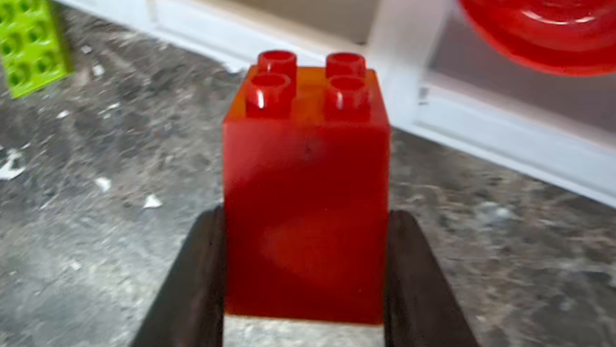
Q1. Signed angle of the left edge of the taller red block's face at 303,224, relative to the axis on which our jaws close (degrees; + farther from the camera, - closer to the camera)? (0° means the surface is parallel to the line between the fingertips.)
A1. 5

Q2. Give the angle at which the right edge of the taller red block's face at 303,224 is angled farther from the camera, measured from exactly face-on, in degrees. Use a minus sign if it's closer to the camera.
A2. -5

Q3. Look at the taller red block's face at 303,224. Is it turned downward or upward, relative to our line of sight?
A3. Downward

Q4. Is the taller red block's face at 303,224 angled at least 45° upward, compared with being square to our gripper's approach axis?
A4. No

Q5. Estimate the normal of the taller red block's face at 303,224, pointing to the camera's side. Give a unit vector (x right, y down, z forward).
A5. [-0.06, 0.46, -0.89]

